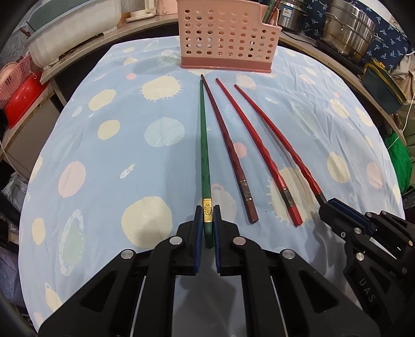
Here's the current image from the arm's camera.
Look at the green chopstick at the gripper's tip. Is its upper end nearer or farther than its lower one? farther
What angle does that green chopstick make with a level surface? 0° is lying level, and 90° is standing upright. 4°
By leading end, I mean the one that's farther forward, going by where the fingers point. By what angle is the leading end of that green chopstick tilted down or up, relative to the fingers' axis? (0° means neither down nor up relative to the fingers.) up by 41°
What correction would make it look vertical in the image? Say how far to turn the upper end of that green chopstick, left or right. turn it right by 3°
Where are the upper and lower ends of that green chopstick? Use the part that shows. (201, 79) and (209, 248)
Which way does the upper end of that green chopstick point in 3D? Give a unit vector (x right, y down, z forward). x=-0.05, y=-0.84, z=0.55
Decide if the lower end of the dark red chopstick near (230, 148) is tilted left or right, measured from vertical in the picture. right
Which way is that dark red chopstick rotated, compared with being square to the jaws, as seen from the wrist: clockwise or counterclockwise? counterclockwise
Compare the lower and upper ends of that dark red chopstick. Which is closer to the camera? lower
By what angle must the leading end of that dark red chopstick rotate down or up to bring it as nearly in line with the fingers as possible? turn it down by 46°
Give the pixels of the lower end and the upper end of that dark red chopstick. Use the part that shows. (254, 223) and (201, 74)
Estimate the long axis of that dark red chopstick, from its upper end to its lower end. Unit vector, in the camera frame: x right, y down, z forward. x=0.21, y=0.86, z=-0.47
